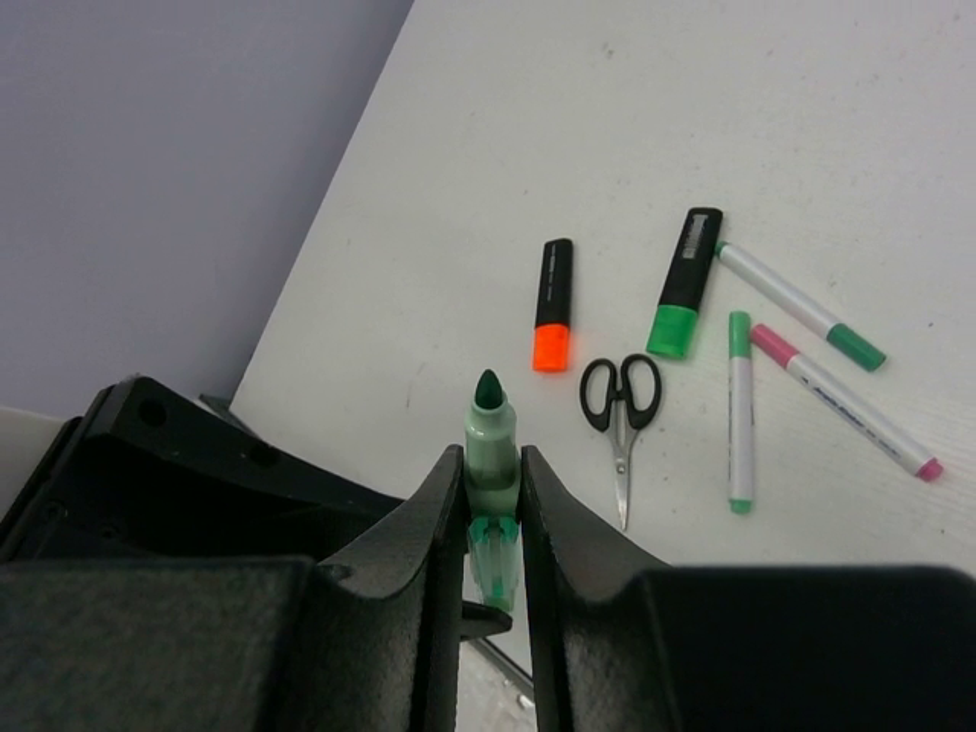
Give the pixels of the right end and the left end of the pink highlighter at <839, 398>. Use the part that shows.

<938, 476> and <753, 329>

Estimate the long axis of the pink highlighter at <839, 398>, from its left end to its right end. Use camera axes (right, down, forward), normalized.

[0.51, 0.63, -0.59]

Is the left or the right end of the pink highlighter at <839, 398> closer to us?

The right end

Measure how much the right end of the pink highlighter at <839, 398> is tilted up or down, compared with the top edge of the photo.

Down by 38 deg

